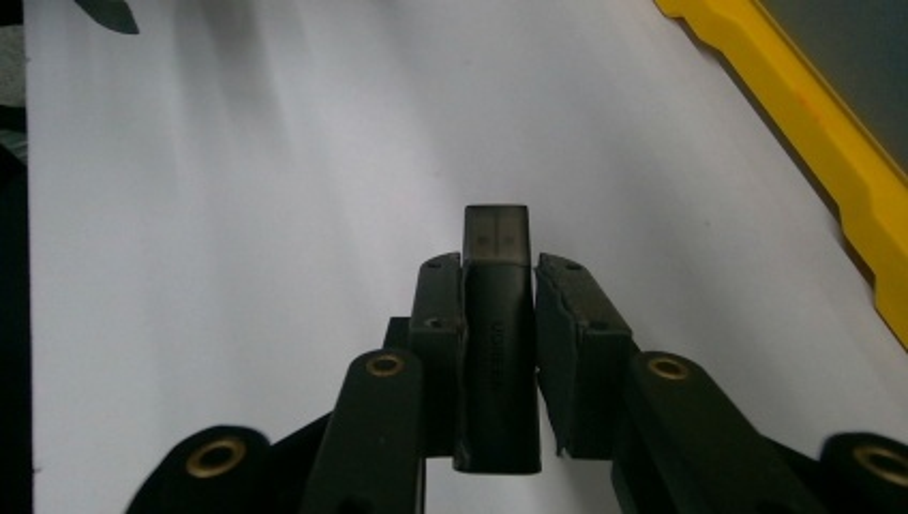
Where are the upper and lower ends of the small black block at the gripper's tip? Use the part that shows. (496, 206) and (500, 474)
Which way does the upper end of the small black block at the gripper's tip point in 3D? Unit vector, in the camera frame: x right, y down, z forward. (0.01, -0.96, 0.29)
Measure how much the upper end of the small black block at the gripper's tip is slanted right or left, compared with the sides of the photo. 1 degree left
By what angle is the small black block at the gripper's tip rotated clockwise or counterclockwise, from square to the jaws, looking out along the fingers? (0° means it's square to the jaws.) 0 degrees
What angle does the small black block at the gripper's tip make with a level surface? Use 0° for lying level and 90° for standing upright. 4 degrees
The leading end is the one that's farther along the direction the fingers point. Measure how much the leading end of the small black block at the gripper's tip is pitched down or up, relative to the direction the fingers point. 55 degrees up
